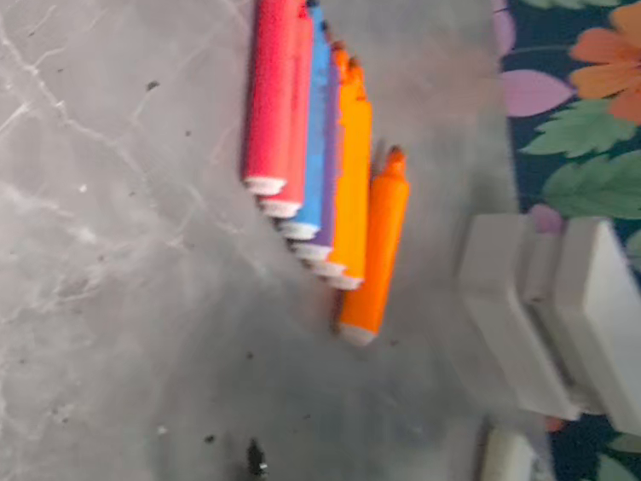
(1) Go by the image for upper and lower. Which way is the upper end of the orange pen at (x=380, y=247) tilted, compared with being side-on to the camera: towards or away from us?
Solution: away from us
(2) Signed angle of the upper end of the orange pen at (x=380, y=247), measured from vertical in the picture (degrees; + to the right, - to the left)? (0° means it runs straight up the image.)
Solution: 12
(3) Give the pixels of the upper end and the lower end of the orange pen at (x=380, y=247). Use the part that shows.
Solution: (x=401, y=147) and (x=359, y=345)
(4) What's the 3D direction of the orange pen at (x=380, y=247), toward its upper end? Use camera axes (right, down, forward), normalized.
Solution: x=0.20, y=-0.85, z=0.48
